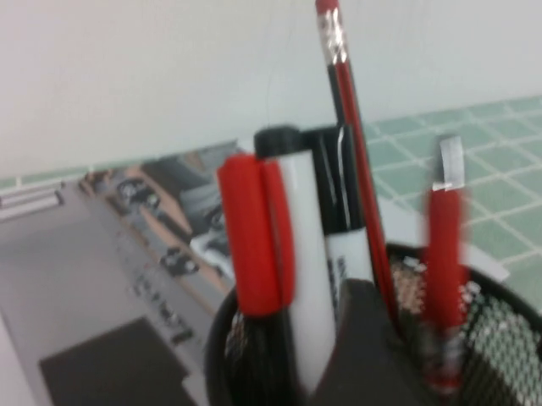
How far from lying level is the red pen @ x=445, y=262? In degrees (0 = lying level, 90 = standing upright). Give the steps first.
Ends: upper x=450, y=135; lower x=442, y=395
Axis, lower to upper (right, down, forward): x=0.01, y=-1.00, z=-0.04
Up: x=0.06, y=-0.85, z=-0.52
Result: 61°
